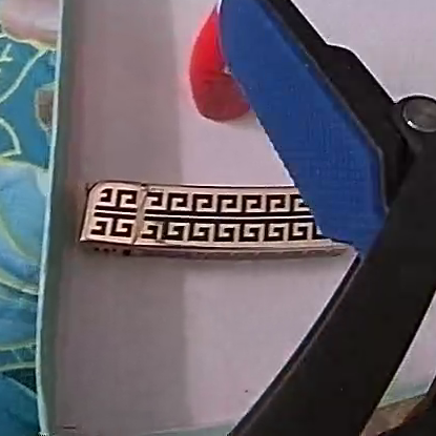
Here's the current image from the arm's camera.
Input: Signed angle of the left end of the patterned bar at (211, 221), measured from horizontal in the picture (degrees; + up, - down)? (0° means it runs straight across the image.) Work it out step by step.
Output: Ends: left (81, 212); right (341, 219)
Result: 1
